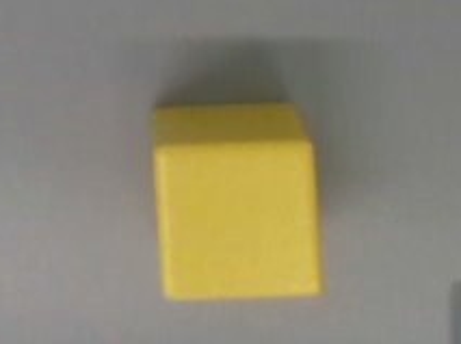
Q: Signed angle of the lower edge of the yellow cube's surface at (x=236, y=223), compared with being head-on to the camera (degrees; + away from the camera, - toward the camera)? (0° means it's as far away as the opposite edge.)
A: 18
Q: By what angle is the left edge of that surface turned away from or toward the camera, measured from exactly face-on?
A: Toward by 5 degrees
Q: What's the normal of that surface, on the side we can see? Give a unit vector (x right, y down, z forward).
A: (0.08, 0.27, -0.96)
